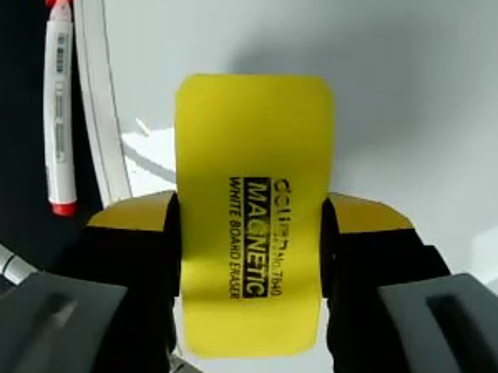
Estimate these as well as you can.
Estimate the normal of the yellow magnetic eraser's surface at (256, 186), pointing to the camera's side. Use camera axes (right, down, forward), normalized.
[0.04, 0.20, -0.98]
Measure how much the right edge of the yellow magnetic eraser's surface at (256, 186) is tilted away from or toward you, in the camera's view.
3° away.
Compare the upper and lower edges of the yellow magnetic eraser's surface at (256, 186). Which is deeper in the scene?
Lower.
